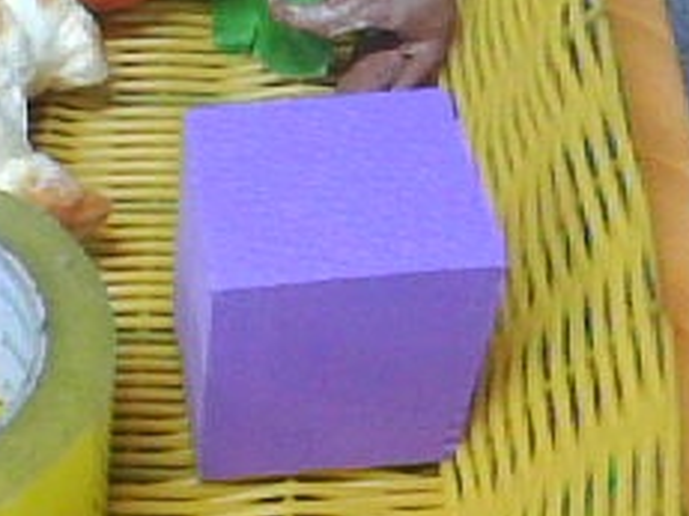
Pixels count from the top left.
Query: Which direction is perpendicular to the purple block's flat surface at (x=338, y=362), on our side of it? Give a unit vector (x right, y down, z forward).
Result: x=0.18, y=0.64, z=-0.75
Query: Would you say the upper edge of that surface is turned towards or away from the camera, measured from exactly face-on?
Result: towards
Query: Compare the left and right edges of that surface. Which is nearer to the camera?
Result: left
